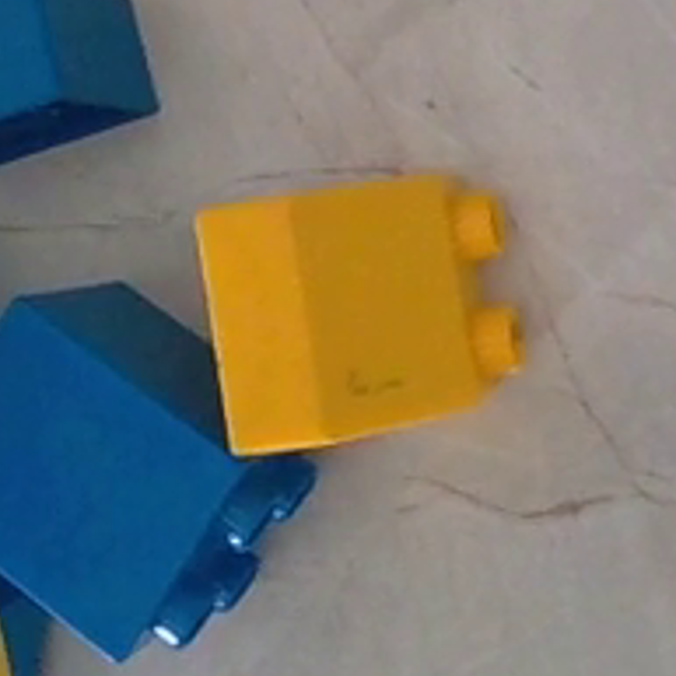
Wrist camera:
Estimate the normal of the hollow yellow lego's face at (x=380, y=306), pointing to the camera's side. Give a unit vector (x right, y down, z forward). x=0.45, y=-0.04, z=-0.89
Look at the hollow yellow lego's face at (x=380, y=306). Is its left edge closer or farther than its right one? closer
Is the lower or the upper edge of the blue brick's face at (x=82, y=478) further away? lower
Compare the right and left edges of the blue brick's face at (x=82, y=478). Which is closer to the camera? right
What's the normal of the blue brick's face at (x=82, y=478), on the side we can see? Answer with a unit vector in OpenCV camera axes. x=-0.28, y=0.11, z=-0.95
